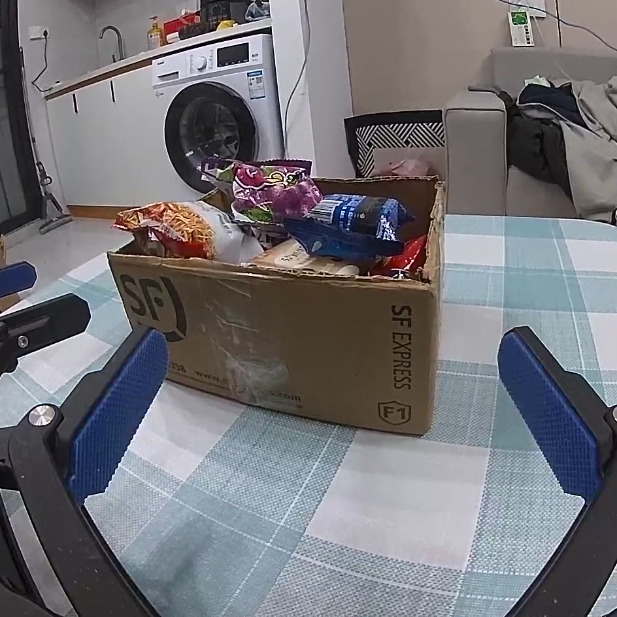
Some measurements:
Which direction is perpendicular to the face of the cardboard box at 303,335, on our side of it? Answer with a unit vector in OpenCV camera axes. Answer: [-0.37, 0.55, -0.75]
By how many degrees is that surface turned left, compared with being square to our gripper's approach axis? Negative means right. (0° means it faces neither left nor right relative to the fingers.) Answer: 19
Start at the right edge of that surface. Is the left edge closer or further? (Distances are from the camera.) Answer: further
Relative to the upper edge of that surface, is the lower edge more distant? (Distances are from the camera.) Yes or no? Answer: yes
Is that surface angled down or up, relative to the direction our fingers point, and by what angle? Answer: down by 8 degrees
